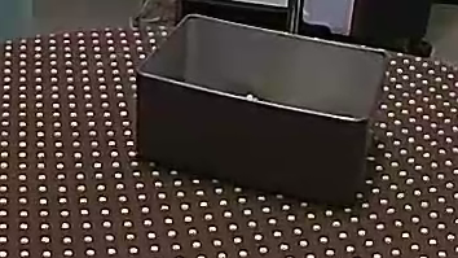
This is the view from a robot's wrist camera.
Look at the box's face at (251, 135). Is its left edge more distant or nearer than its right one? more distant
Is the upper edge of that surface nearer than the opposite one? yes
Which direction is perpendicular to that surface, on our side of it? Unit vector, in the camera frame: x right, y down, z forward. [-0.31, 0.52, -0.79]
